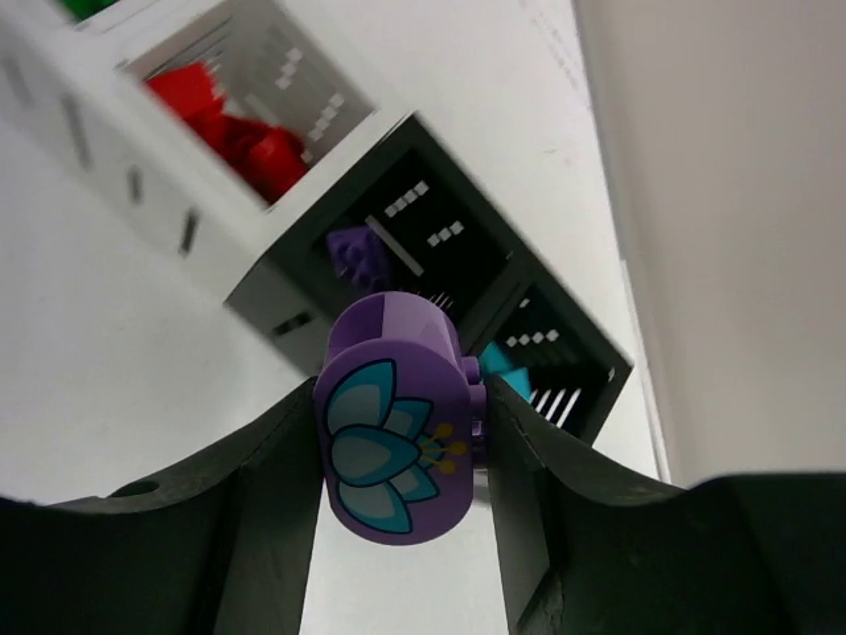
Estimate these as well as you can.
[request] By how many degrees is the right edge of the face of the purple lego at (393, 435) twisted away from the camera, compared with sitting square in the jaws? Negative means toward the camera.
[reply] -1
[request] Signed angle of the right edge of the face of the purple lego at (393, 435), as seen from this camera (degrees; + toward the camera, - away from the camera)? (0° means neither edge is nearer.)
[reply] 5
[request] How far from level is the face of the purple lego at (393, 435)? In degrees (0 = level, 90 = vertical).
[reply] 37 degrees
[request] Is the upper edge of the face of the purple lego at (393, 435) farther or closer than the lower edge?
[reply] closer
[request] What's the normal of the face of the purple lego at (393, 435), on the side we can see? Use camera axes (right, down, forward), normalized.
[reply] x=-0.03, y=0.26, z=-0.97
